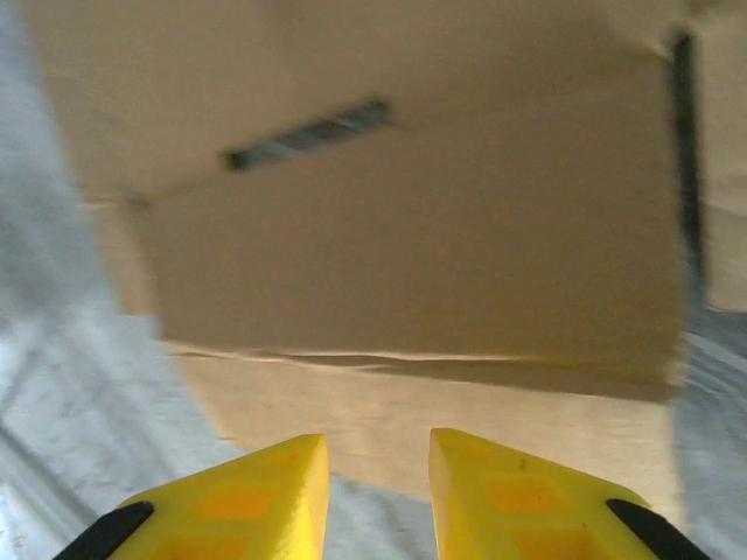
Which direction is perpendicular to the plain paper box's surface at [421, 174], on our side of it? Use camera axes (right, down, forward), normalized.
(-0.52, 0.21, -0.83)
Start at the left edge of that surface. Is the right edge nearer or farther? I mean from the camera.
Nearer
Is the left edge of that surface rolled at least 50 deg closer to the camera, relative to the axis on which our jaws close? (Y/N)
N
